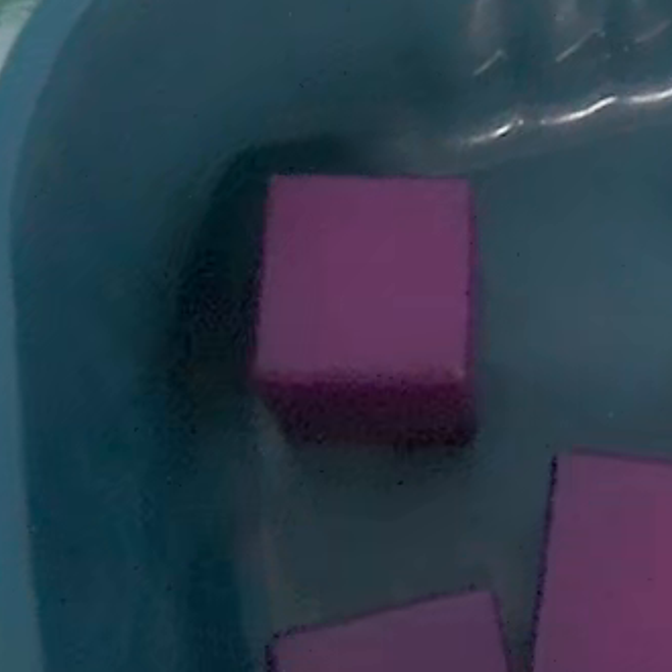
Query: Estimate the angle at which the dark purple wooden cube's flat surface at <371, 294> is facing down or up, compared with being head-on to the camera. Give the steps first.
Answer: Normal (right, down, forward): [-0.12, -0.26, -0.96]
Result: 17 degrees up.
